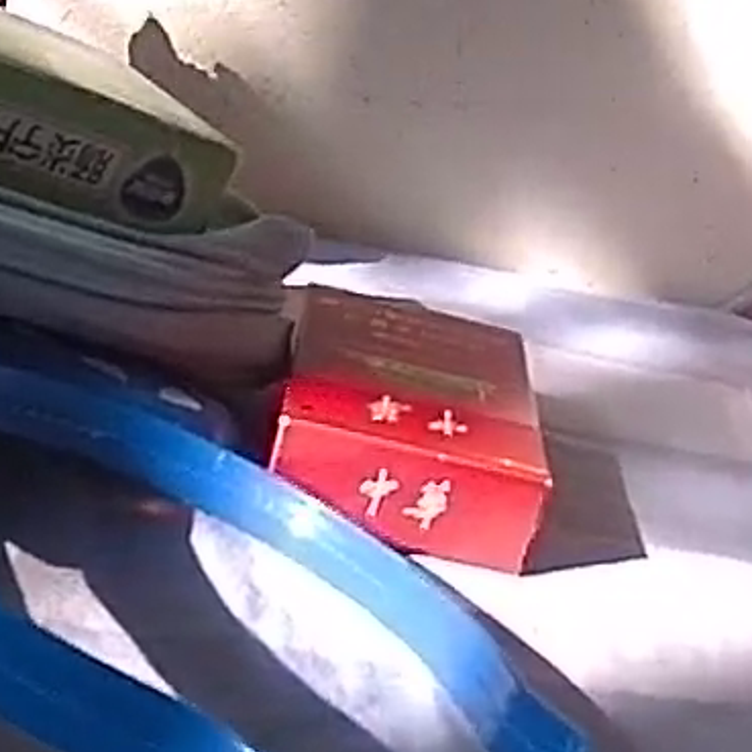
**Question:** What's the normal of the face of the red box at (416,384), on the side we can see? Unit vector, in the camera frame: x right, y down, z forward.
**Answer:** x=0.25, y=-0.90, z=-0.36

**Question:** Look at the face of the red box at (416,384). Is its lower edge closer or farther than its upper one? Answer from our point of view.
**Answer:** closer

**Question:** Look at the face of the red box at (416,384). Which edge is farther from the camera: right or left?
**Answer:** the right edge

